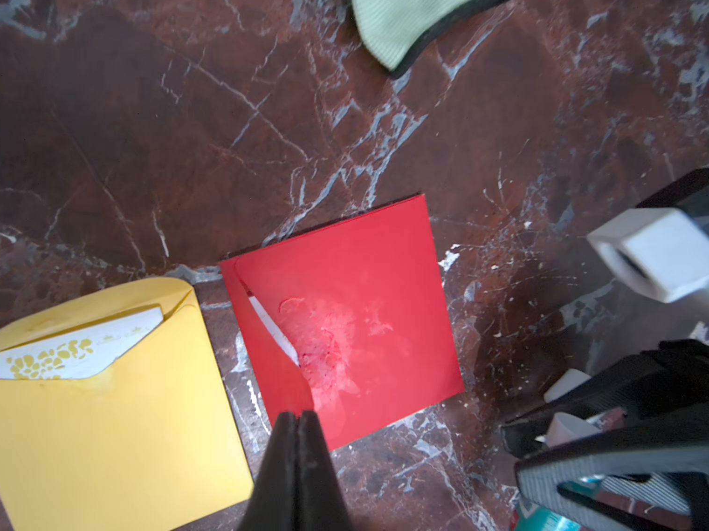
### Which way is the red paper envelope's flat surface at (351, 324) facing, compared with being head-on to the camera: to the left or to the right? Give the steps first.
Normal (right, down, forward): x=0.35, y=0.15, z=-0.93
Result: Right

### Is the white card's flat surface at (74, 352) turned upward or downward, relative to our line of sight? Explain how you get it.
Normal (right, down, forward): x=0.35, y=0.20, z=-0.92
Result: Down

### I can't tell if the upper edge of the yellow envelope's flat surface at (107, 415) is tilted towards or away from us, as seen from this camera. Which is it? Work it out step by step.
Normal (right, down, forward): x=0.34, y=0.19, z=-0.92
Result: Towards

